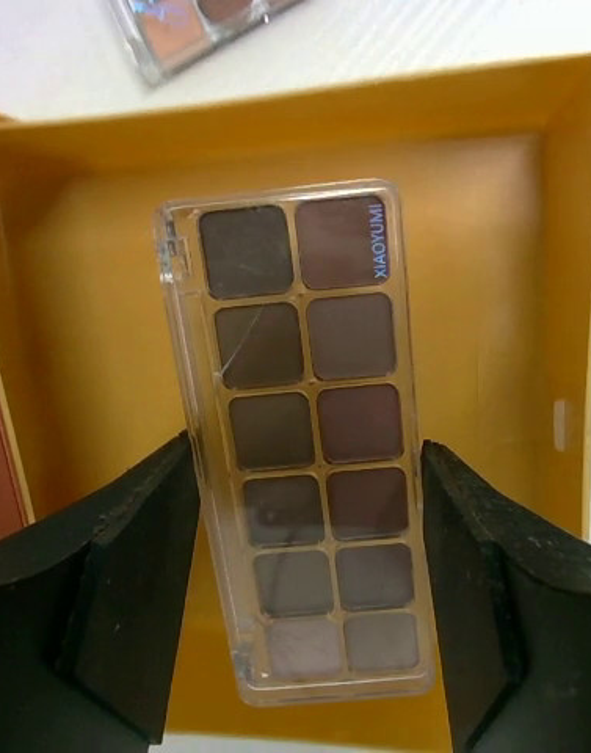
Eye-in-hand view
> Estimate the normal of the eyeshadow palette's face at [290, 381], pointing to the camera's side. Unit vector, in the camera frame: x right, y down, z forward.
[-0.08, 0.23, -0.97]
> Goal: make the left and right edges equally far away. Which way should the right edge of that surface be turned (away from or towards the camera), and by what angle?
Turn it 5 deg away from the camera.
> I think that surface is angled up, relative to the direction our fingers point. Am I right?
Yes.
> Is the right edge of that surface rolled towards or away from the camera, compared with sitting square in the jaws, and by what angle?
1 deg towards the camera.
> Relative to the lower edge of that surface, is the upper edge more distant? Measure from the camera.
No.
